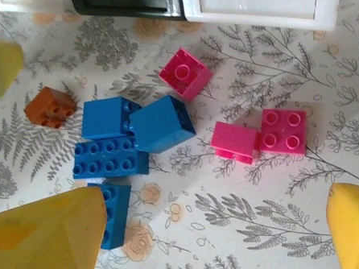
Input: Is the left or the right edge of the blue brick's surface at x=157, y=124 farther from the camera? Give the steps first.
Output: Normal (right, down, forward): (-0.40, -0.15, -0.90)
Result: left
